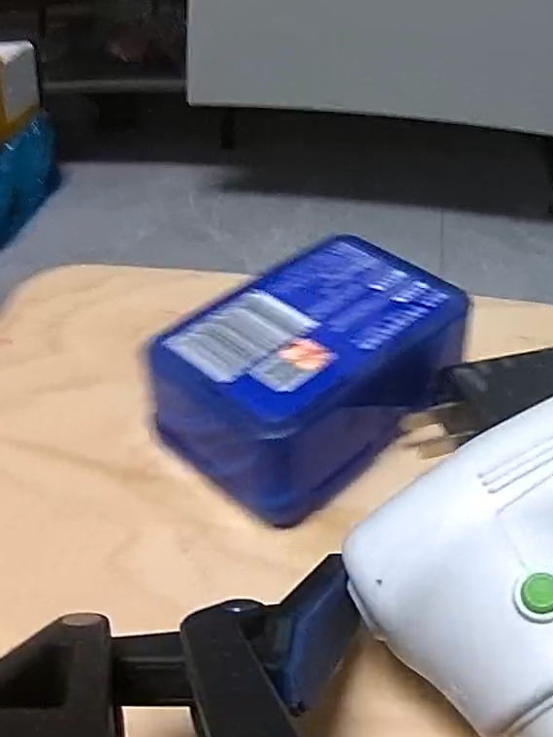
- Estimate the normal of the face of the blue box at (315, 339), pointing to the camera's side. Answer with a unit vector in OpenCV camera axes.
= (-0.03, -0.75, -0.67)
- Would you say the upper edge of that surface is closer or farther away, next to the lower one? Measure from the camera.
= Farther away.
